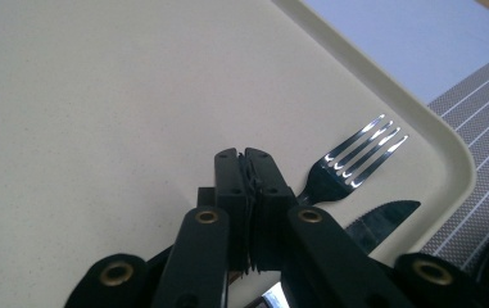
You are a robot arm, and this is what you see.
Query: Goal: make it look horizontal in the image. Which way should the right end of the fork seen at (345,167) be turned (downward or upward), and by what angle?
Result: turn it 39 deg down
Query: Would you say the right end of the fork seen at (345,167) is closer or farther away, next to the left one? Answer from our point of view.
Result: farther away
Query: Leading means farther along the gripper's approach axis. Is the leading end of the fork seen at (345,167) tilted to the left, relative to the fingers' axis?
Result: no
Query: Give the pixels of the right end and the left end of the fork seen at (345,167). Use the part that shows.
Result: (397,125) and (300,205)
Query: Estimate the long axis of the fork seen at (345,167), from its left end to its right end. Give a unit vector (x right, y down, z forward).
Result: x=0.74, y=-0.47, z=0.48
